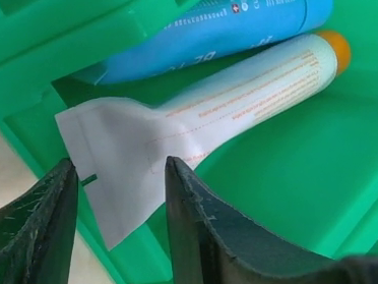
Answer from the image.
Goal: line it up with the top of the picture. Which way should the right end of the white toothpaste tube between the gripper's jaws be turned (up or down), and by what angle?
turn it 28 degrees down
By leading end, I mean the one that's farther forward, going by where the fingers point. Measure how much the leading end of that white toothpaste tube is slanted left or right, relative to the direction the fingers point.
50 degrees right
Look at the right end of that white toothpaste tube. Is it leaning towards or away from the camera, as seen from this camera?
away
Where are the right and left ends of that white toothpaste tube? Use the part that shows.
[344, 39] and [74, 184]
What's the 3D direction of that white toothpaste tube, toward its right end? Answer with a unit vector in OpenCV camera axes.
x=0.68, y=-0.39, z=0.62
